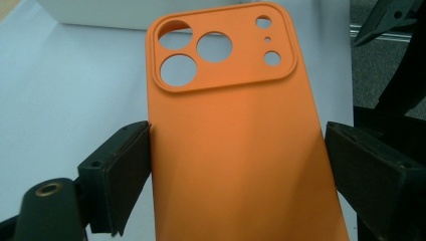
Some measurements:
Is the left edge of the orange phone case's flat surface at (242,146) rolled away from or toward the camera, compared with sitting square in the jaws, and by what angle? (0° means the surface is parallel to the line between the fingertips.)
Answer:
2 deg away from the camera.
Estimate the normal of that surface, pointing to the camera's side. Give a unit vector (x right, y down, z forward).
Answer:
(-0.03, -0.25, -0.97)
